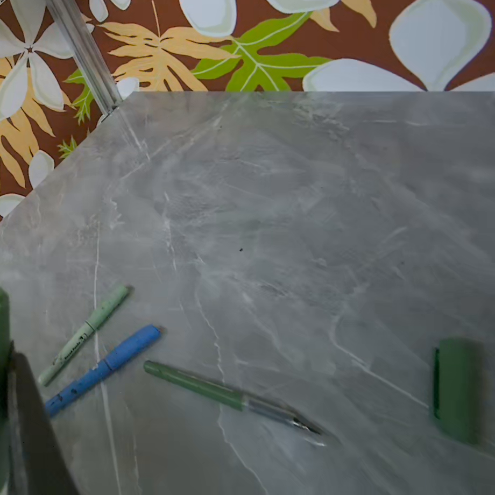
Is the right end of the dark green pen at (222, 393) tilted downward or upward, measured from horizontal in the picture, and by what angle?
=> 20° down.
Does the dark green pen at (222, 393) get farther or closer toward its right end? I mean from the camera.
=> Closer.
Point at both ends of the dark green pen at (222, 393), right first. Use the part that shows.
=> (322, 430) and (144, 365)
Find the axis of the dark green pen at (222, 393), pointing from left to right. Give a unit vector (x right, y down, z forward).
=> x=0.96, y=0.03, z=-0.29
